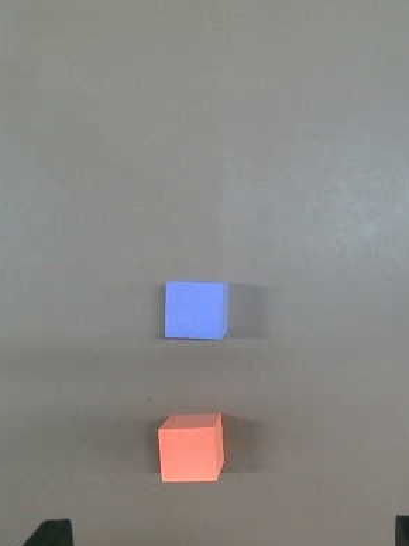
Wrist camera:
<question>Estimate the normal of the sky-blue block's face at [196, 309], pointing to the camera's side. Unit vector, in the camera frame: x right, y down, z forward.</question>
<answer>[-0.18, 0.01, -0.98]</answer>
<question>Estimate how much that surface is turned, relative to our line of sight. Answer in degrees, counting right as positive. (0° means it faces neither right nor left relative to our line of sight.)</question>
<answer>-11</answer>
